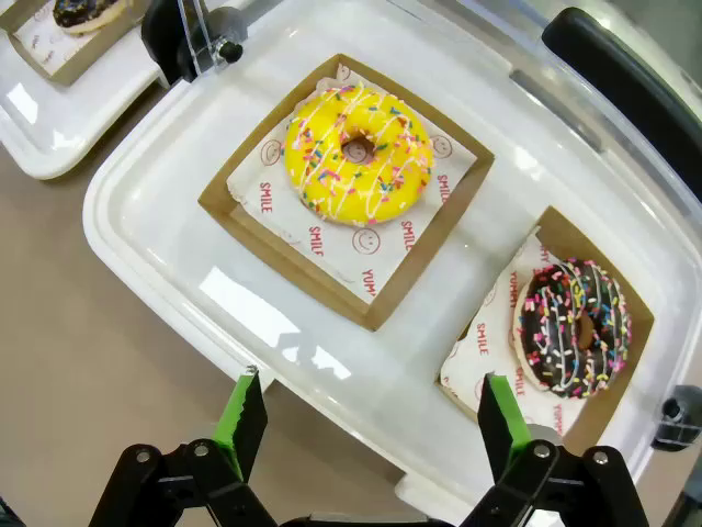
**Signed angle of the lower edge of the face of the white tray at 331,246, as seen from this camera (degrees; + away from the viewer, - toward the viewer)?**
-13

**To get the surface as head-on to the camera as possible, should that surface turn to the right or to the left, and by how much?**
Turn it to the left by 4 degrees.

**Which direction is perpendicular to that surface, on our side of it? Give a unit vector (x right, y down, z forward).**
(0.11, -0.18, -0.98)

